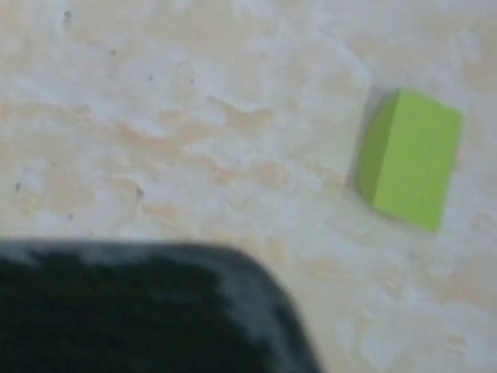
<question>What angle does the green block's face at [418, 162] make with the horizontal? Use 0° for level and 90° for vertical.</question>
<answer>0°</answer>
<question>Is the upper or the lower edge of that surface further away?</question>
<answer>upper</answer>
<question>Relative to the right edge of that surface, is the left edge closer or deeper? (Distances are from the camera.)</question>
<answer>closer</answer>
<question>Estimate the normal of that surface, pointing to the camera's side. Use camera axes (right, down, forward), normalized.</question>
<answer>(0.47, -0.07, -0.88)</answer>
